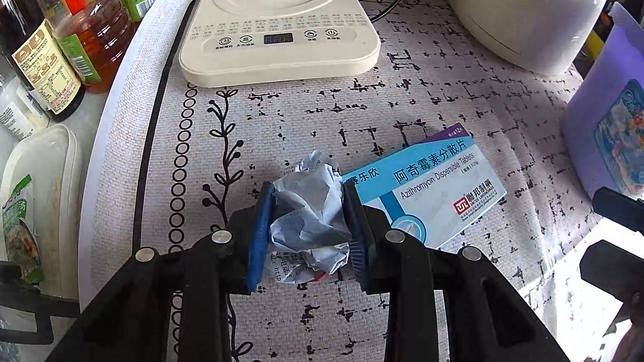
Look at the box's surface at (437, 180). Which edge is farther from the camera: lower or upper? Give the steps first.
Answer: Normal (right, down, forward): [0.14, -0.38, -0.91]
Result: Upper.
